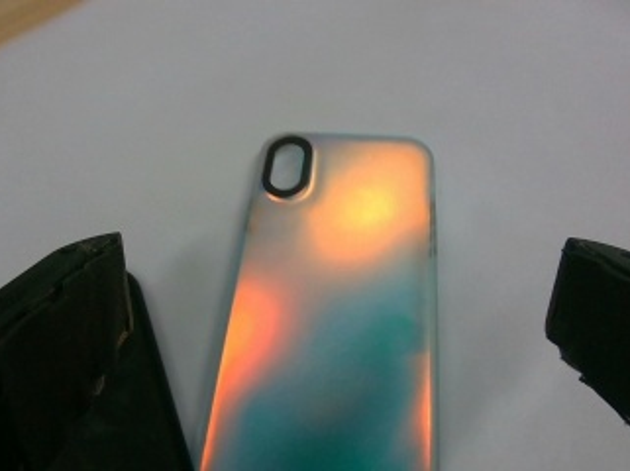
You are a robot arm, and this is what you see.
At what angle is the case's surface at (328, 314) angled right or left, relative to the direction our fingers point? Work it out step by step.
Normal (right, down, forward): [0.00, -0.43, -0.90]
Fingers: [-0.04, -0.30, 0.95]
Result: left by 3 degrees
